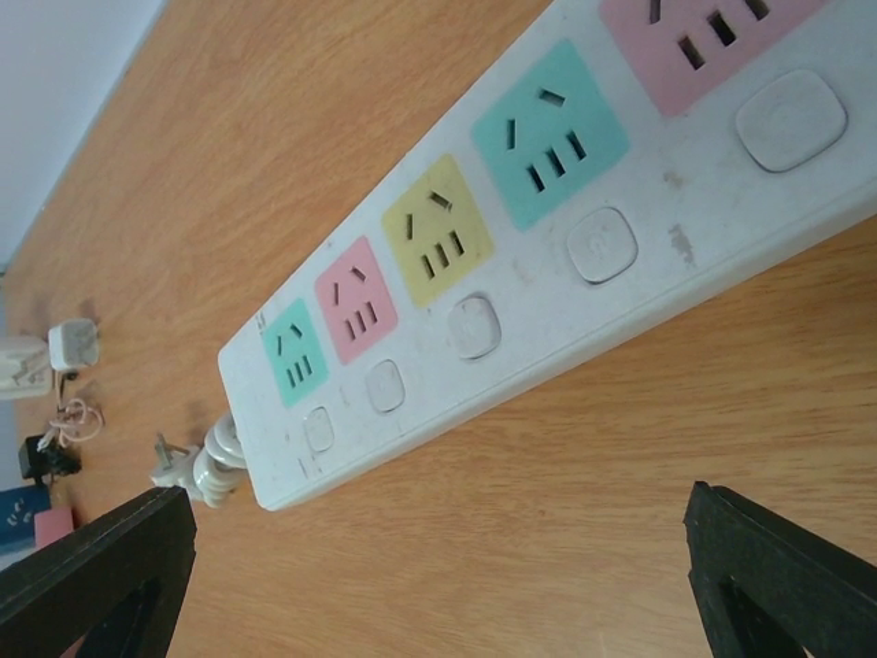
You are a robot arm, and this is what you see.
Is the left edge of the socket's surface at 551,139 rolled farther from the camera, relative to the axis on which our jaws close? yes
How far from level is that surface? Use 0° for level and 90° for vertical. 0 degrees
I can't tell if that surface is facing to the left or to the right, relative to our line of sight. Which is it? to the left
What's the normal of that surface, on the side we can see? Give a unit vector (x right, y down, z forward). [-0.67, 0.05, -0.74]
